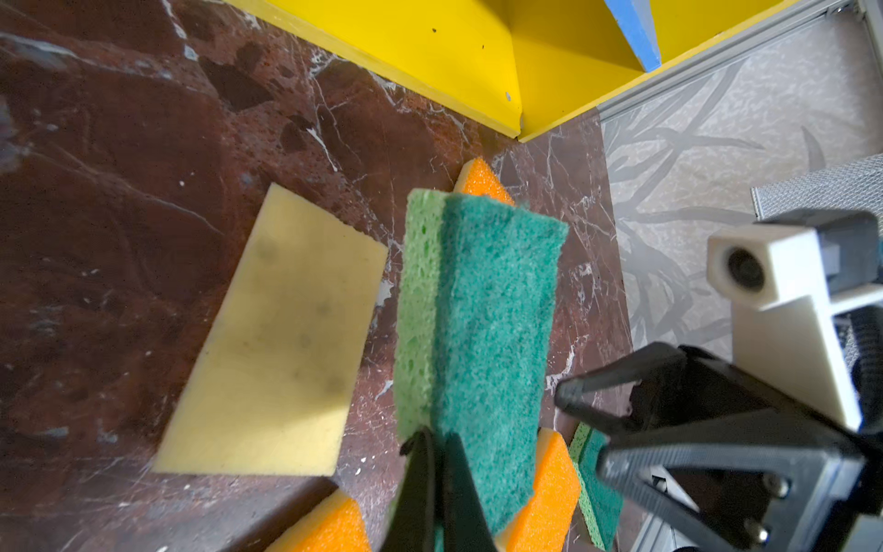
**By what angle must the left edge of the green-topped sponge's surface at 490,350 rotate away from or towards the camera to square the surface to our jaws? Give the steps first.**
Normal (right, down, forward): x=0.70, y=0.12, z=-0.70
Line between the fingertips: x=1.00, y=0.00, z=0.02
Result: turn it 44° away from the camera

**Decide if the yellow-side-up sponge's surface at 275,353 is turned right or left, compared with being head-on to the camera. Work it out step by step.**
Normal (right, down, forward): x=0.70, y=-0.14, z=-0.70
Result: right

